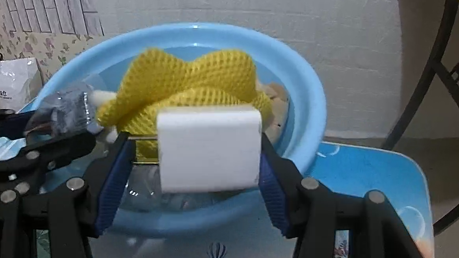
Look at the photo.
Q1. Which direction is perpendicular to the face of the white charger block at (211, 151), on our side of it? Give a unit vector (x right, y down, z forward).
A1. [0.12, -0.01, -0.99]

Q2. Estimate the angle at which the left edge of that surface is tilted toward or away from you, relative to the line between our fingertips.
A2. away from me by 2°

